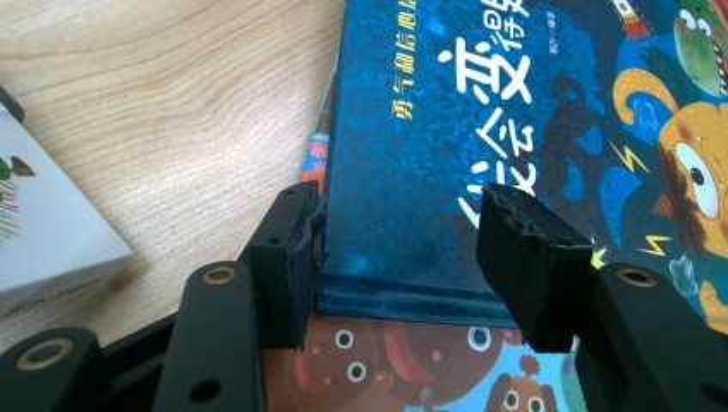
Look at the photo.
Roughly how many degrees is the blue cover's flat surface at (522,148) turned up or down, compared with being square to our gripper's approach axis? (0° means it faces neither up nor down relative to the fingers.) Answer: 33° up
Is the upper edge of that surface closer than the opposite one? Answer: no
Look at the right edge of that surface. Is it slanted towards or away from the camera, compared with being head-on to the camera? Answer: away
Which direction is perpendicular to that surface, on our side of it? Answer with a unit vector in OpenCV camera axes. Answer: (0.31, -0.25, -0.92)
